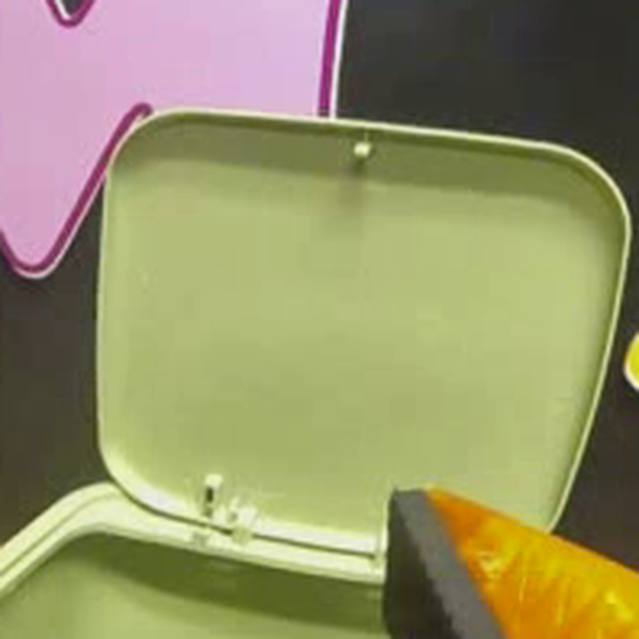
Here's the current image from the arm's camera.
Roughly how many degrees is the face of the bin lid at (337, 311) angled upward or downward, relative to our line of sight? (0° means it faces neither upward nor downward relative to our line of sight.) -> down by 20 degrees
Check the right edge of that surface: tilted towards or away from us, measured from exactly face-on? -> towards
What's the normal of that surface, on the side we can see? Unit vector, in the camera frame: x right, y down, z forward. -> (-0.23, 0.34, -0.91)
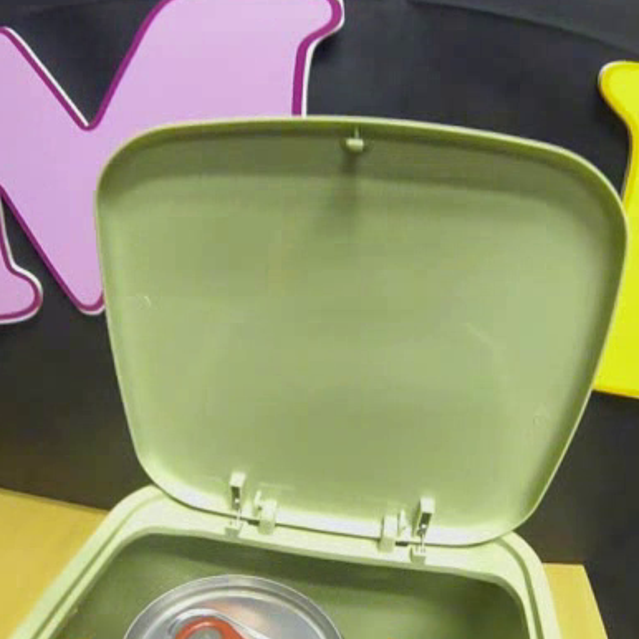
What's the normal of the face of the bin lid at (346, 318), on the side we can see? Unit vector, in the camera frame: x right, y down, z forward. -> (-0.15, 0.34, -0.93)
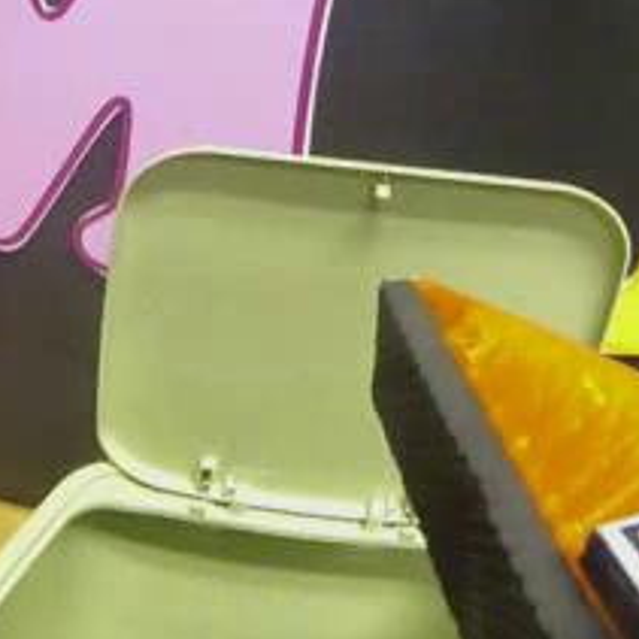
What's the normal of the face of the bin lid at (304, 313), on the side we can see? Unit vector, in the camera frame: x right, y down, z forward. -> (-0.11, 0.47, -0.88)
